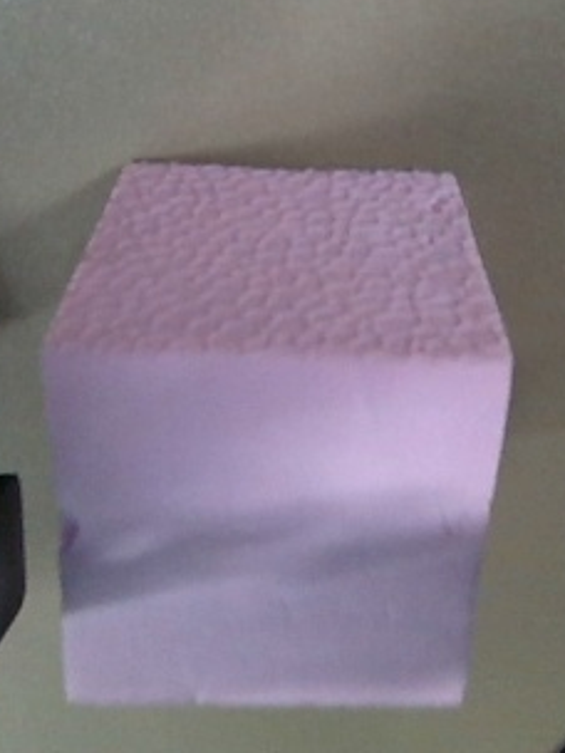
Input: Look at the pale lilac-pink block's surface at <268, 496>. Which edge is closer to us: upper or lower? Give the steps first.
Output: Normal (right, down, forward): [-0.03, 0.55, -0.83]
Result: upper
